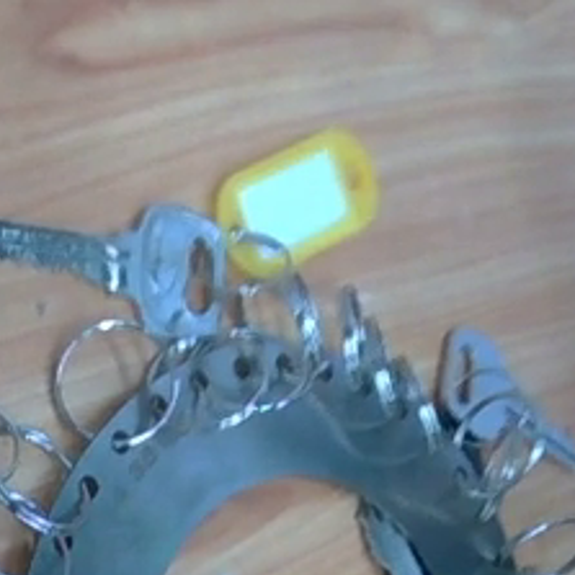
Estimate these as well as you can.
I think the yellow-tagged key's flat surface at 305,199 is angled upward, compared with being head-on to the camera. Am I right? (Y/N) Y
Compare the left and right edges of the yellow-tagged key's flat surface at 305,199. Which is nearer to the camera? The left edge
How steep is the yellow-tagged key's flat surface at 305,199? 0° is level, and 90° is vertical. 1°
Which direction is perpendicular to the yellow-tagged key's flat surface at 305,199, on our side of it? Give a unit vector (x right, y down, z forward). (0.68, -0.27, -0.68)
